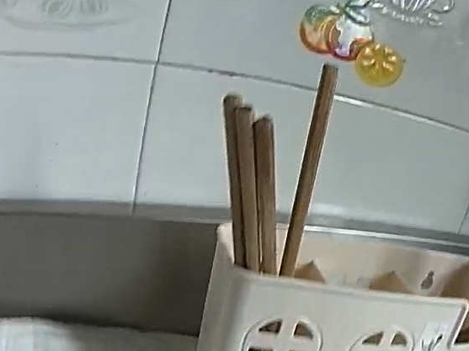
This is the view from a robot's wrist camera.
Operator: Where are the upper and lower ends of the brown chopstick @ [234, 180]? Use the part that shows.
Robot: [227, 94] and [240, 266]
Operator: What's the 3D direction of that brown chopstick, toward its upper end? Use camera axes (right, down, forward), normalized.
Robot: x=-0.06, y=-0.77, z=-0.63
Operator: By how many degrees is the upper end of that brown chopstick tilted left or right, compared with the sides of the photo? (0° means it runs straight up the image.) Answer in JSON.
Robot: {"direction": "left", "degrees": 4}
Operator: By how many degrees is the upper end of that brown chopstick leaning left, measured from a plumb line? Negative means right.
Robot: 14
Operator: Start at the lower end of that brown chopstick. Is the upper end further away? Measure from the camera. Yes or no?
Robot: No.
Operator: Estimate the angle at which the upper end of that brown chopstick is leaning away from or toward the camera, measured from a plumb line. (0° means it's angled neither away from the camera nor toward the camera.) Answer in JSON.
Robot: {"direction": "toward", "degrees": 23}
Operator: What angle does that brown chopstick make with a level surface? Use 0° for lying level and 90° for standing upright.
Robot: 64 deg.
